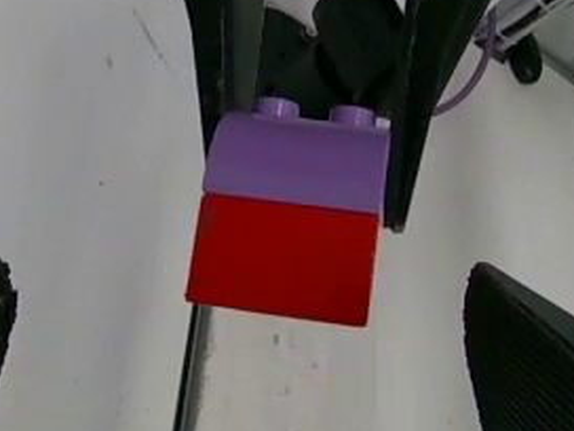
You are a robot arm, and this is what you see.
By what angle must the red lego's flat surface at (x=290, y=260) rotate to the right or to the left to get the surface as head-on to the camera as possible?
Turn it 7° right
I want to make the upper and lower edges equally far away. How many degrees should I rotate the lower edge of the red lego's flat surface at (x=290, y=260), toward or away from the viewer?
Turn it 1° away from the viewer
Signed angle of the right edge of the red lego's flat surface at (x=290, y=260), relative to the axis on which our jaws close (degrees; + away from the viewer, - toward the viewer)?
-8
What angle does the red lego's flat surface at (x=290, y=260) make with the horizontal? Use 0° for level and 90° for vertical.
52°
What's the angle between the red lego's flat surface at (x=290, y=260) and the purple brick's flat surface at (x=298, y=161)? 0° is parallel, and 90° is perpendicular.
33°
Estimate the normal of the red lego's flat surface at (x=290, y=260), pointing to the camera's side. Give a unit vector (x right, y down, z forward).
x=-0.12, y=-0.06, z=-0.99
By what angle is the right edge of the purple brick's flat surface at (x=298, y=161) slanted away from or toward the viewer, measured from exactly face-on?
1° toward
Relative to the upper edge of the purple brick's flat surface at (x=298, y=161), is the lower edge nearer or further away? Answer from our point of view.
Nearer
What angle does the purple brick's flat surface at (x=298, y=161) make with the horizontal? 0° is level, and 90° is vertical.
39°
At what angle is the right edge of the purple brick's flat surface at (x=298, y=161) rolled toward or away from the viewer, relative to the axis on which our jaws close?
2° toward
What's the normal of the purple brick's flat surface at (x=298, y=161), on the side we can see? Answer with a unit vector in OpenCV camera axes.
x=-0.02, y=-0.60, z=-0.80
